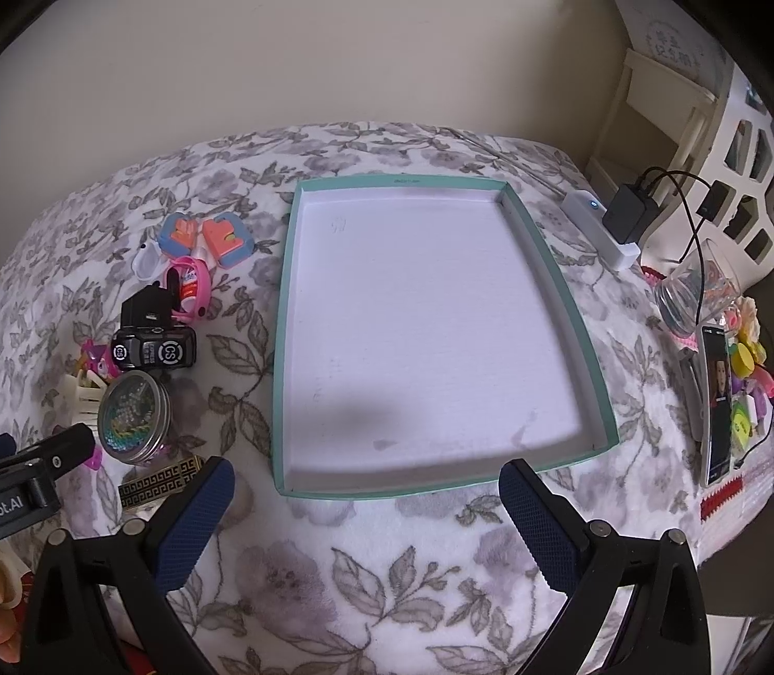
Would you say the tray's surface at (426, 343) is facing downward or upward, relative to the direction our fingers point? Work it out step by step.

Normal (right, down, forward): (0.04, -0.50, -0.86)
Fingers: (-0.07, -0.17, 0.98)
Result: upward

